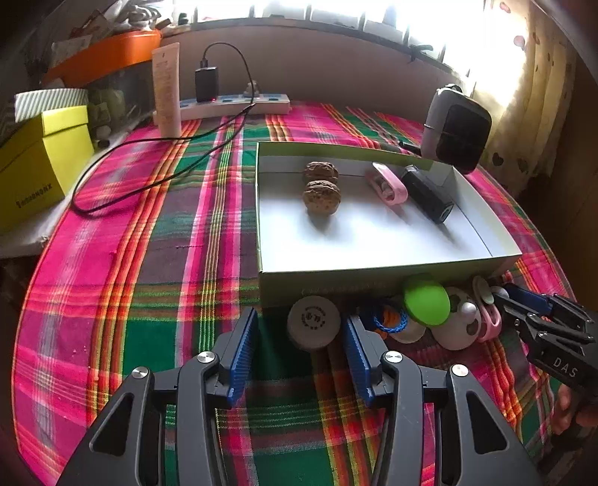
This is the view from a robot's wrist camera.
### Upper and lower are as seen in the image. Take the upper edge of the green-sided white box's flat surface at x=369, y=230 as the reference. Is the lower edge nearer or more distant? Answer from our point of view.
Nearer

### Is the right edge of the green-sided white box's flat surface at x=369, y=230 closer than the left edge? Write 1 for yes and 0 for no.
0

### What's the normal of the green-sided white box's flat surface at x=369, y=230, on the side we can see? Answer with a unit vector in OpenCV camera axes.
x=0.11, y=-0.65, z=-0.75

